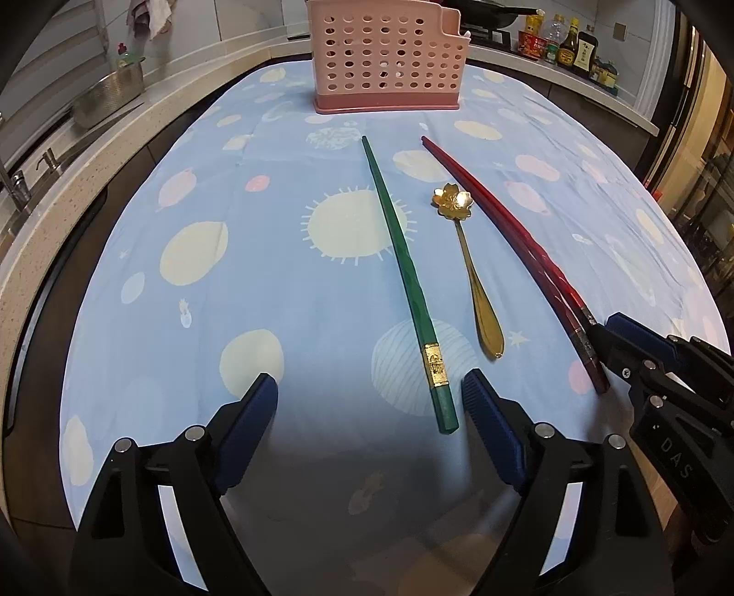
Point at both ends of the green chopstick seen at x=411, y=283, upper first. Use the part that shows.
x=363, y=136 and x=450, y=433
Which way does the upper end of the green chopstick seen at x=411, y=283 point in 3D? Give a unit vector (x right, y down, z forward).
x=-0.15, y=-0.84, z=0.53
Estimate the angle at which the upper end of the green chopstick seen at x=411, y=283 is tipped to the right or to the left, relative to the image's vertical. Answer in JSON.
{"direction": "left", "degrees": 16}
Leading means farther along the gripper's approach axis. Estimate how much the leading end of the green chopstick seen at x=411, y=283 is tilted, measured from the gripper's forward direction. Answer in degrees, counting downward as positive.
-42
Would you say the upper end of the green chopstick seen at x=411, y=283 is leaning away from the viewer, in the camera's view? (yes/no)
Yes
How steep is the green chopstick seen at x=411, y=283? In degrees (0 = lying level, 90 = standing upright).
1 degree
